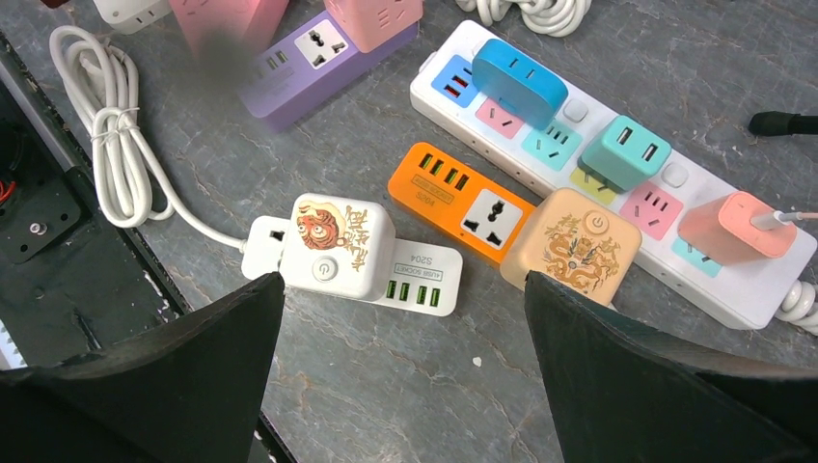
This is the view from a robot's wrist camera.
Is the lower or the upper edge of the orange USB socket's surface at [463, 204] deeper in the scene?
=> The upper edge.
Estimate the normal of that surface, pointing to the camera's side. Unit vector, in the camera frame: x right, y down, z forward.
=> (-0.07, -0.17, -0.98)
